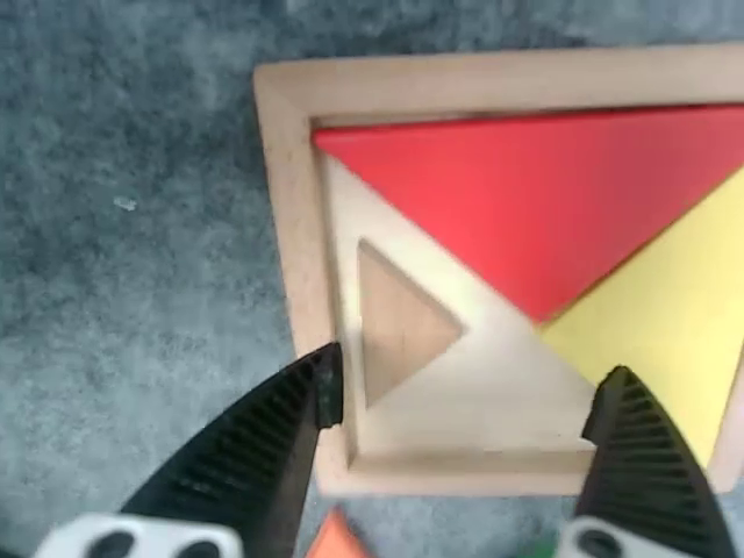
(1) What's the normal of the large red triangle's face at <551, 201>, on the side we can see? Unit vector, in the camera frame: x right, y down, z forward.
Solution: x=-0.07, y=0.46, z=-0.88
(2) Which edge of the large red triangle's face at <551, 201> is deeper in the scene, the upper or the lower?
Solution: The lower edge
